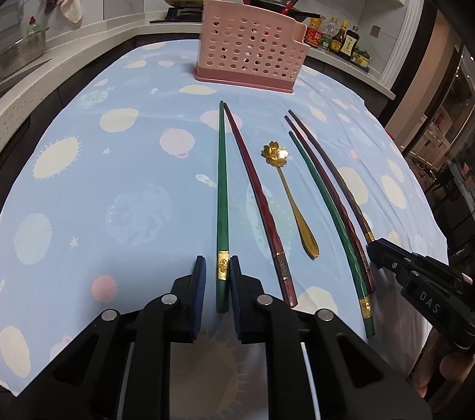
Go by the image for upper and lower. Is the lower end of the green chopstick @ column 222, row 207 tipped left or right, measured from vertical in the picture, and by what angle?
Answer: 0°.
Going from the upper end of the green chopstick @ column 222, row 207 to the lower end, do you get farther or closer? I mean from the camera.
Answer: Closer.
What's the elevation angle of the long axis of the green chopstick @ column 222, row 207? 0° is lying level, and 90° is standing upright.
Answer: 0°.
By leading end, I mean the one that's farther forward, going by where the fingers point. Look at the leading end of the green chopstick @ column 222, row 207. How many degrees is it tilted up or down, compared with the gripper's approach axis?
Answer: 43° up.
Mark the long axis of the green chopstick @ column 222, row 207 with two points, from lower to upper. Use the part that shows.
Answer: column 222, row 312 and column 221, row 101
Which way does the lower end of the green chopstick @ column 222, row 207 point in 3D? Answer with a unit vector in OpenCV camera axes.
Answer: [0.04, 0.85, -0.52]
